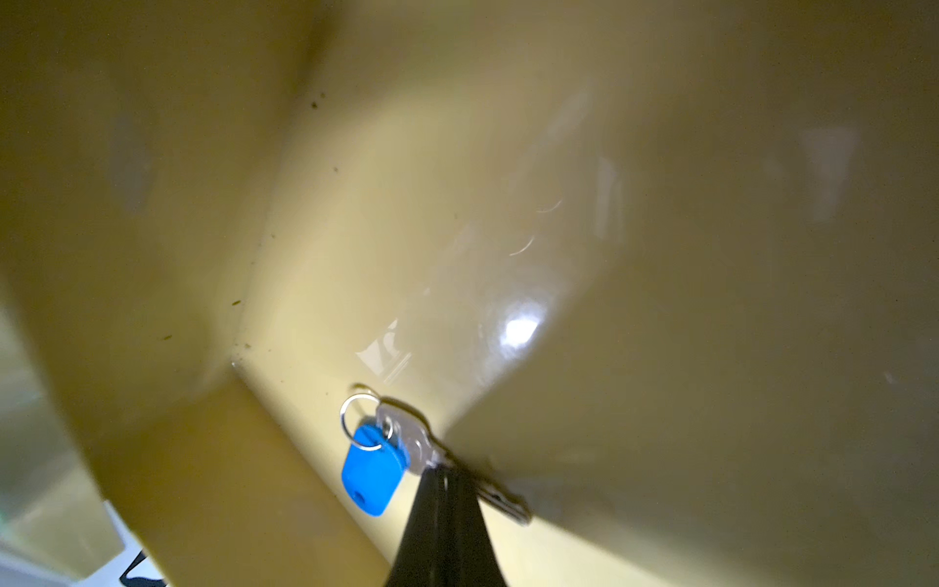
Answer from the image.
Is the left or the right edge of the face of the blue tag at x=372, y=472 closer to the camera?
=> the right edge
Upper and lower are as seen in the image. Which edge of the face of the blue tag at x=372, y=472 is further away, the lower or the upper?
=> the lower edge
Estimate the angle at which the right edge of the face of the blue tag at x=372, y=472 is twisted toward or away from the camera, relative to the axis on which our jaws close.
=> 29° toward the camera
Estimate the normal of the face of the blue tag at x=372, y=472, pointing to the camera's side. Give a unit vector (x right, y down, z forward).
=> (-0.45, 0.32, -0.83)
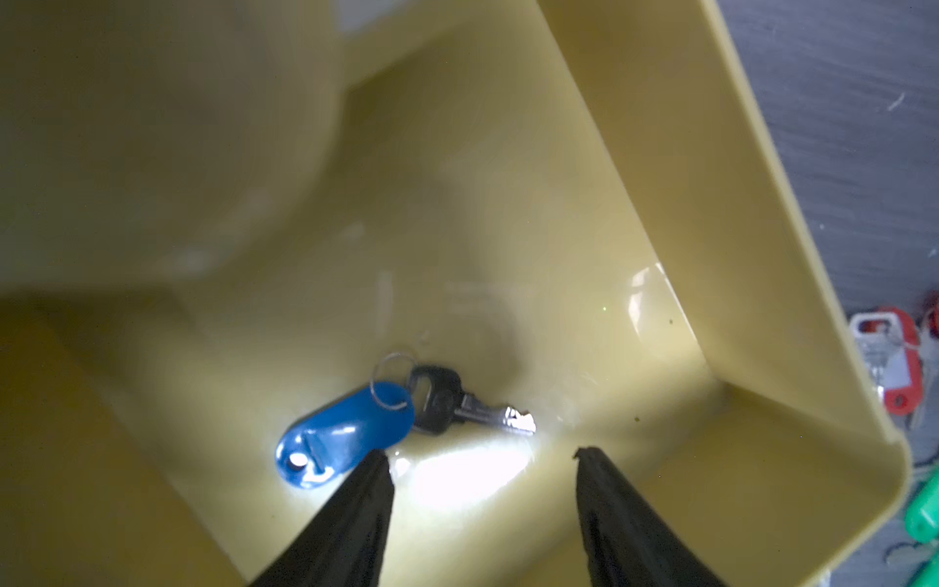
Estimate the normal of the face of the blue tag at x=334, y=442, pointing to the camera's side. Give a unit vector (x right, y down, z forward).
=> (0.12, 0.06, -0.99)
